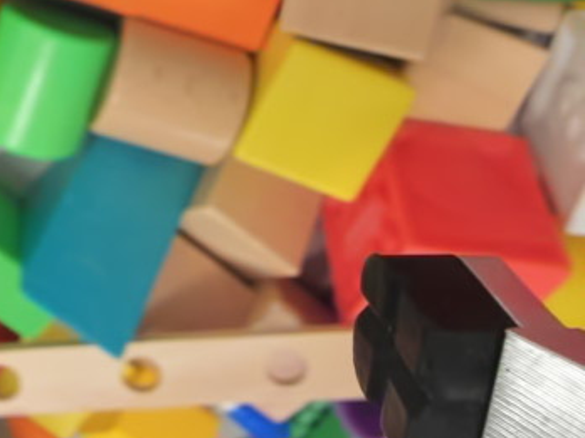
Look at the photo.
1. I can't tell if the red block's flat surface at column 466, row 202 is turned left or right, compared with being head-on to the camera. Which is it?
Right.
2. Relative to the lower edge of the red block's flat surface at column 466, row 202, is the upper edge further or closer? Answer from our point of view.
Further.
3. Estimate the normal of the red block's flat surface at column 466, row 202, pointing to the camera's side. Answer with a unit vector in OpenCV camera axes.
[0.30, -0.56, -0.77]
